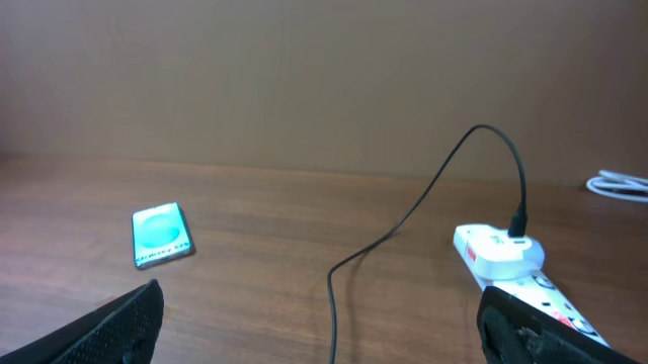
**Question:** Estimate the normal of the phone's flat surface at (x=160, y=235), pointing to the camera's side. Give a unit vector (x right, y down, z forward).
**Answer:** (-0.07, -0.89, -0.45)

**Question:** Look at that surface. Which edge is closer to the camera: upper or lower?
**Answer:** lower

